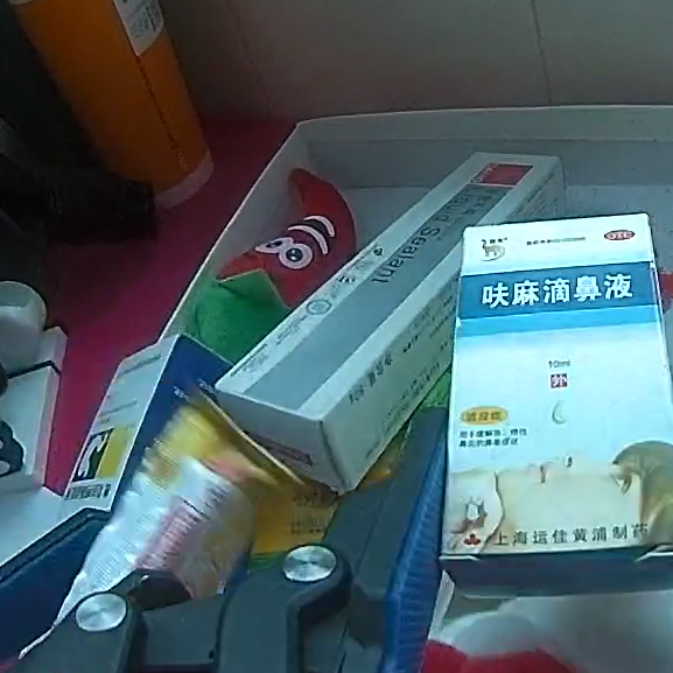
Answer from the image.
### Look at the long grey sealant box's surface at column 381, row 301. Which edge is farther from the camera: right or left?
Left.

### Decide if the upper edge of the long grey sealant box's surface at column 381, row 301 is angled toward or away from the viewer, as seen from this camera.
Away.

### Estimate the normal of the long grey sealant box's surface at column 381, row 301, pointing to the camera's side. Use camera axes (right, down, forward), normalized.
[-0.25, -0.80, -0.55]

